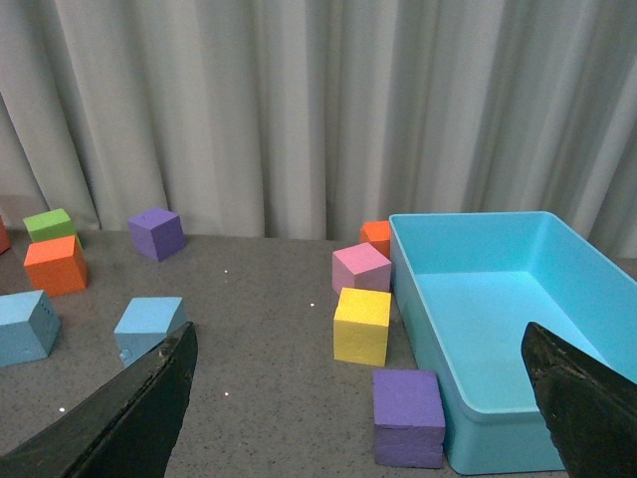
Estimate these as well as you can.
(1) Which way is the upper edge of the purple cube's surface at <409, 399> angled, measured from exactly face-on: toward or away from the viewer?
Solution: Away from the viewer.
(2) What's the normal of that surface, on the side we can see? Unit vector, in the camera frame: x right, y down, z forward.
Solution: x=-0.03, y=-0.86, z=-0.51
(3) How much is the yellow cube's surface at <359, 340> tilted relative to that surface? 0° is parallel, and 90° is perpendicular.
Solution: 89 degrees.
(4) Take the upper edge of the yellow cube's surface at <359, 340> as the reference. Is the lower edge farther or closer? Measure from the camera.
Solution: Farther.
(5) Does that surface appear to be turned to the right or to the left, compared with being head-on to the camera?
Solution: To the left.
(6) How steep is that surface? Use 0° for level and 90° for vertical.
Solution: 89 degrees.
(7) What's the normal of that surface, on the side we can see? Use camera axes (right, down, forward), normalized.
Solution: x=-0.23, y=0.48, z=-0.85
